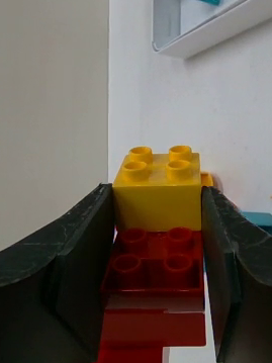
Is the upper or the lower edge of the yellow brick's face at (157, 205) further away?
lower
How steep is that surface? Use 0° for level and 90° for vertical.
59 deg
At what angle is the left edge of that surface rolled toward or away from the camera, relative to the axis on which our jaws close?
away by 1 deg
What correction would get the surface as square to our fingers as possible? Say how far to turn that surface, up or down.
turn it down by 37 deg
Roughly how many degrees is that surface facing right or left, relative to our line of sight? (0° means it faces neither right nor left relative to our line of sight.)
left by 3 deg
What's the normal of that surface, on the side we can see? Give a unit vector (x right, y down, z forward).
(-0.11, 0.31, -0.95)
